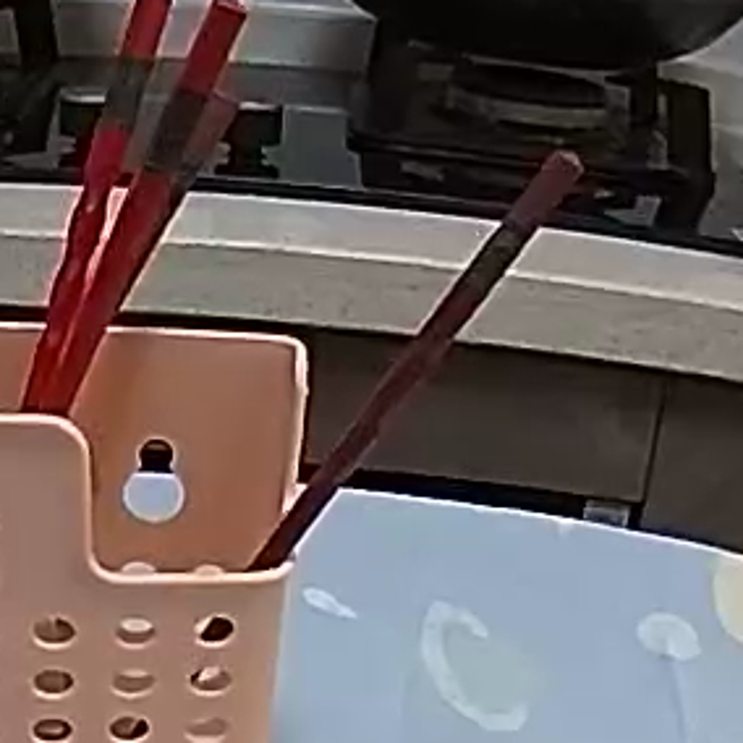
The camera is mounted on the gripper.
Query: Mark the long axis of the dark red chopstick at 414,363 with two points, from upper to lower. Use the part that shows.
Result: 575,155 and 254,575
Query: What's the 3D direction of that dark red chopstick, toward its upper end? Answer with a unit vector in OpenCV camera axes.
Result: (0.59, -0.79, -0.15)
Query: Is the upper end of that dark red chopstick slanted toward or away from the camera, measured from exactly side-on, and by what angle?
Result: 8° toward the camera
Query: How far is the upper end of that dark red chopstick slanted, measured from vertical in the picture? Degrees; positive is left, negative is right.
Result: -37
